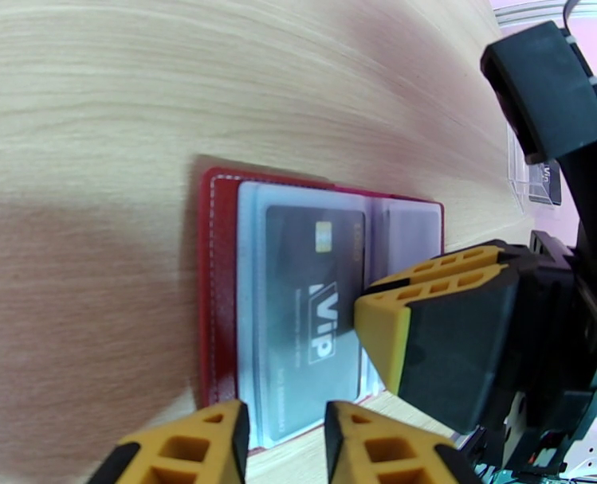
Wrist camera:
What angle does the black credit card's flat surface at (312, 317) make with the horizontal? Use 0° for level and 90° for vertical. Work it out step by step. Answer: Normal (right, down, forward): (0.64, 0.02, -0.77)
Up: (0.64, 0.02, -0.77)
Result: 1 deg
